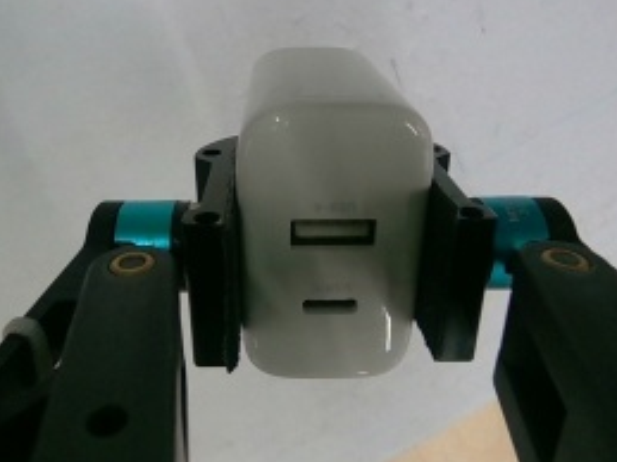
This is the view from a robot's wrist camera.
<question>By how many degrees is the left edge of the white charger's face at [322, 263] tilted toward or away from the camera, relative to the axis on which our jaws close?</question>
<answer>Toward the camera by 1°</answer>
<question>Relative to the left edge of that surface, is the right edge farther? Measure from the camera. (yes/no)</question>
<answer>Yes</answer>
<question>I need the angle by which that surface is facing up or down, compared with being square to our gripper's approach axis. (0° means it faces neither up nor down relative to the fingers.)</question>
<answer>Down by 1°</answer>
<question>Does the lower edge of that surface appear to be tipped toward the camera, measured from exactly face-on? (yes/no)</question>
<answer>No</answer>
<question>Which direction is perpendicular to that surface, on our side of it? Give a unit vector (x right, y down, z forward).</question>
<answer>[0.11, 0.42, -0.90]</answer>
